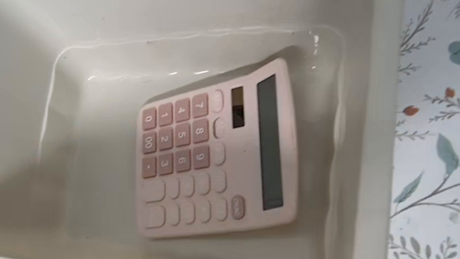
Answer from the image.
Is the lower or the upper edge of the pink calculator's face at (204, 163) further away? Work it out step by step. Normal (right, down, forward): [-0.34, -0.33, -0.88]
Result: upper
